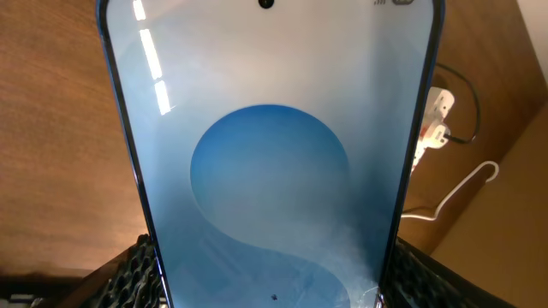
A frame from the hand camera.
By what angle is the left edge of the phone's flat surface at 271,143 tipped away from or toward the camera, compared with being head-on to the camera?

2° away.

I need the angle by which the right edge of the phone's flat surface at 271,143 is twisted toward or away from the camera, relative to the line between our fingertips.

1° toward.

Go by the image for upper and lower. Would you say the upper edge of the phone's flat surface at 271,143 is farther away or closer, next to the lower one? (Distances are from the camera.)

Closer.

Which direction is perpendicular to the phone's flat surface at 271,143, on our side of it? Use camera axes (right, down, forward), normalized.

[-0.02, 0.38, -0.93]

